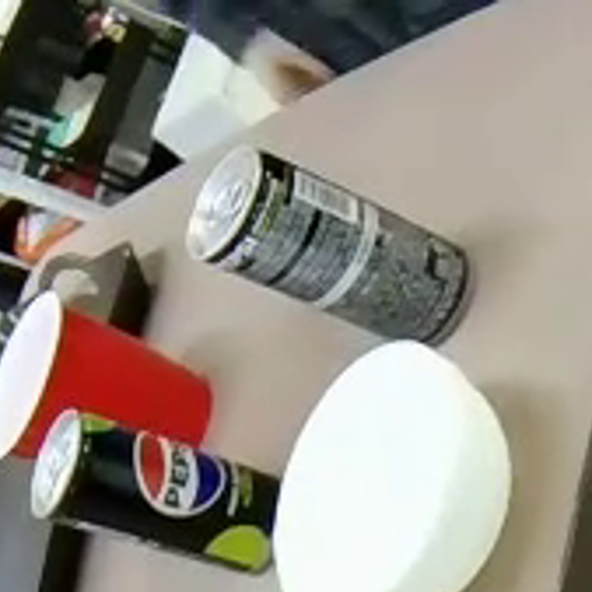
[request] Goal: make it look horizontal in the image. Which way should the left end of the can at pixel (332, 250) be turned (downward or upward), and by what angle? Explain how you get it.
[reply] Ends: left (200, 193); right (463, 311)
Result: Turn it 24° down.
